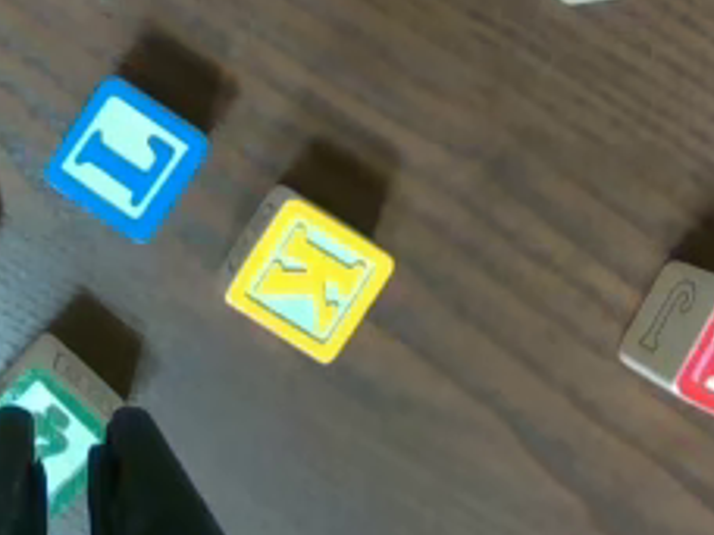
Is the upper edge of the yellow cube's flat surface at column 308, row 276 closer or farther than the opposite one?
closer
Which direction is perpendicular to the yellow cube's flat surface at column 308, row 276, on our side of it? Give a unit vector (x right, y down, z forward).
[0.17, 0.19, -0.97]
